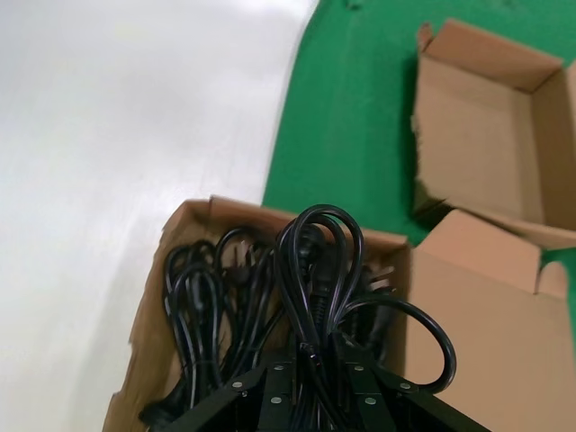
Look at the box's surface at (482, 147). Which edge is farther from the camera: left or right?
the right edge
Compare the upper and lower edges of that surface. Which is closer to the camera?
the lower edge
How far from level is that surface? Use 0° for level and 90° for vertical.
1°
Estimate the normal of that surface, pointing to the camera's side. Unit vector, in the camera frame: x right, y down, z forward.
(0.22, -0.32, -0.92)
